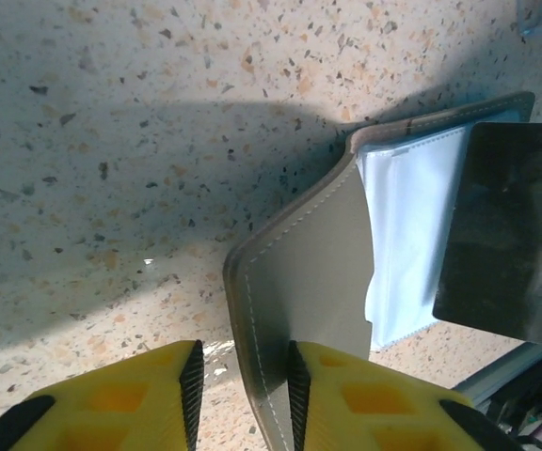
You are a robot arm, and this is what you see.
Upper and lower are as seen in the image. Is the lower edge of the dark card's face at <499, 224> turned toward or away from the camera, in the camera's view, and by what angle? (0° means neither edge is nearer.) 12° away from the camera
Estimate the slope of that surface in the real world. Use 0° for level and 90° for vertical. 69°
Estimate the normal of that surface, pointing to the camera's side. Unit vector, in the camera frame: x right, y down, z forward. (-0.58, 0.20, -0.79)
